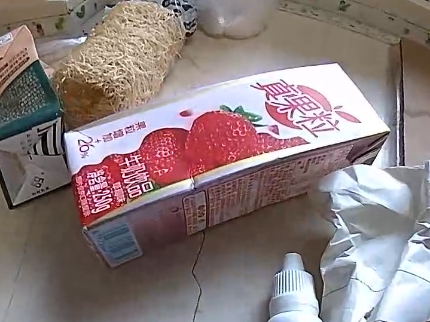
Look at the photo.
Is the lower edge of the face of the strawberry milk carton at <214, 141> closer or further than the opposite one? Closer.
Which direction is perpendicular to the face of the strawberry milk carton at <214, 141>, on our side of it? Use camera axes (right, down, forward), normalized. x=0.01, y=-0.59, z=-0.81
